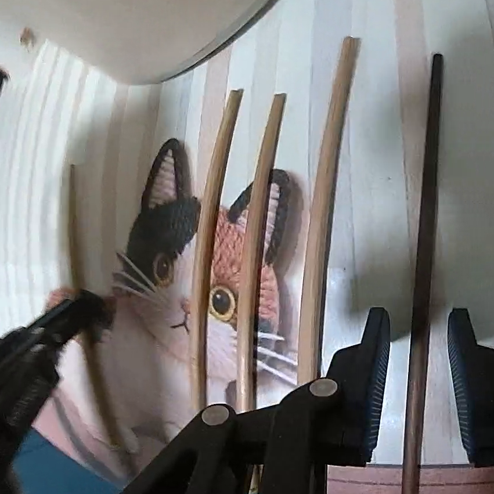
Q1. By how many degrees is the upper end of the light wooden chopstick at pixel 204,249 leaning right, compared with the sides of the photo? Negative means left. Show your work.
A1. Ends: upper 237,89; lower 200,412
Result: 7

